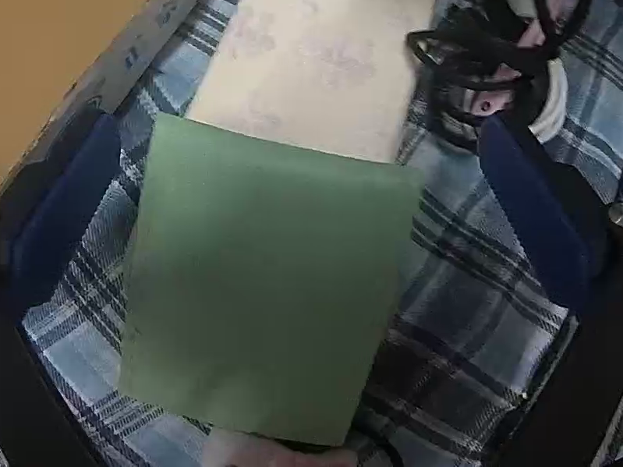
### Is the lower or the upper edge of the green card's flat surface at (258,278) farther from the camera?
lower

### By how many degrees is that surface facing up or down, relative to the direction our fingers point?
31° up

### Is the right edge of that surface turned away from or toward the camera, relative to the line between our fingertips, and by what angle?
4° toward

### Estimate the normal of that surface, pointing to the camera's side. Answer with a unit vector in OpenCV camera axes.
[-0.03, 0.26, -0.97]

